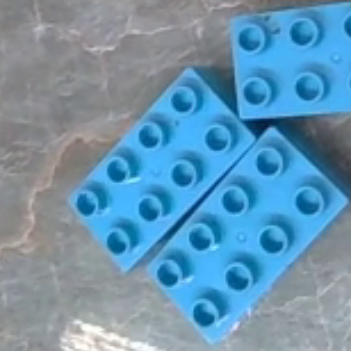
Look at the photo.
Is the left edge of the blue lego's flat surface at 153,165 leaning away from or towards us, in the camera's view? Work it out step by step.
Normal (right, down, forward): [-0.41, 0.10, -0.90]
Result: Away.
